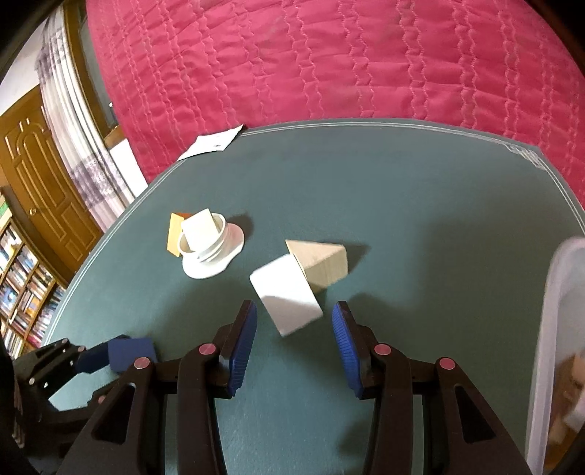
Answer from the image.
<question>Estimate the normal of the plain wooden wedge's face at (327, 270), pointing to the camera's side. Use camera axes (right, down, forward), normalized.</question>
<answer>(0.37, 0.59, -0.72)</answer>
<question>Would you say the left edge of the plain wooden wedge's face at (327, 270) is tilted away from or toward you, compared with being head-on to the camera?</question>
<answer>toward me</answer>
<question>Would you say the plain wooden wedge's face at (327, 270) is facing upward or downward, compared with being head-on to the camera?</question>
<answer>downward</answer>
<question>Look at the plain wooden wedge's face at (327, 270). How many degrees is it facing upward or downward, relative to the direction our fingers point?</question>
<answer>27° downward</answer>
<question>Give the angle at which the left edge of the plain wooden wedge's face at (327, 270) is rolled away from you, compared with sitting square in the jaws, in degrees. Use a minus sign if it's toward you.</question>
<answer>-22</answer>
